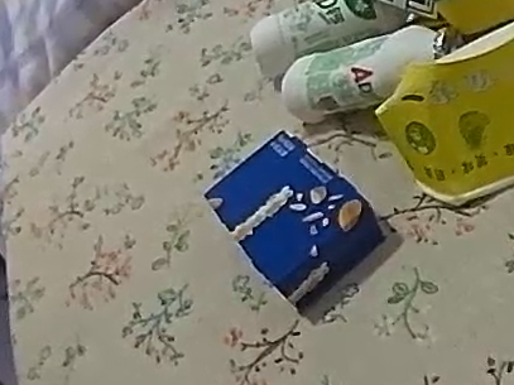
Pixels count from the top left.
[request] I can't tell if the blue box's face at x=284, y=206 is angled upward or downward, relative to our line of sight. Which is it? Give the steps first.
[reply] Normal (right, down, forward): [-0.42, -0.68, -0.60]
Result: Upward
